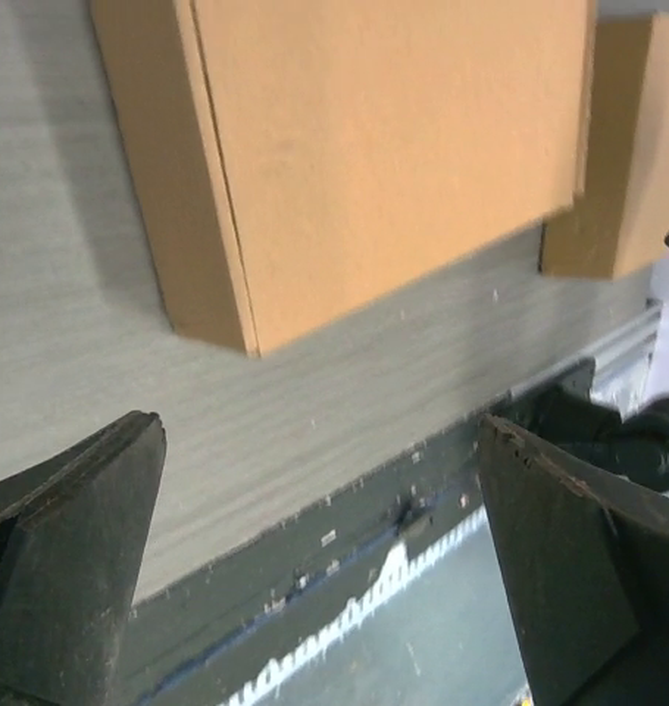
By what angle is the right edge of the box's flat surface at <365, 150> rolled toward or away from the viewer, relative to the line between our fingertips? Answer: 42° away
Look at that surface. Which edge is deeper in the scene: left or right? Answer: Right
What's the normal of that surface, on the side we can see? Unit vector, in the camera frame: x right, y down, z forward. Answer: x=0.69, y=0.25, z=-0.68
